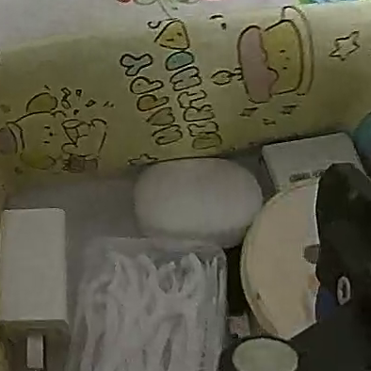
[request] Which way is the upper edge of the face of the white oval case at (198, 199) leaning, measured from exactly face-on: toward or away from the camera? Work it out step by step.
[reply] Normal (right, down, forward): x=0.03, y=-0.53, z=-0.85
Result: Away.
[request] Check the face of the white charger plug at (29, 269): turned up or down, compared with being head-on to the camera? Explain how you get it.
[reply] Normal (right, down, forward): x=0.07, y=-0.50, z=-0.86
Result: Up.
